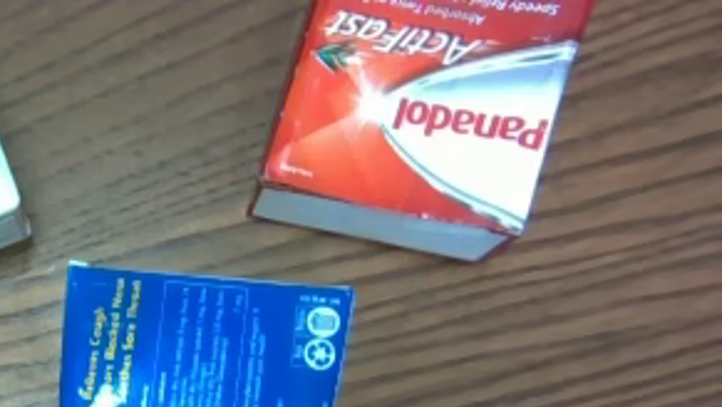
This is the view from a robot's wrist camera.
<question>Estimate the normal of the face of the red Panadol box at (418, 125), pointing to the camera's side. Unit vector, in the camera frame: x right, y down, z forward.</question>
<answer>(0.28, -0.27, -0.92)</answer>
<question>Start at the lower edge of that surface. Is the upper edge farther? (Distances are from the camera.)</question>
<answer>Yes</answer>
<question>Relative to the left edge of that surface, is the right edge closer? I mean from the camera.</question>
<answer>No</answer>
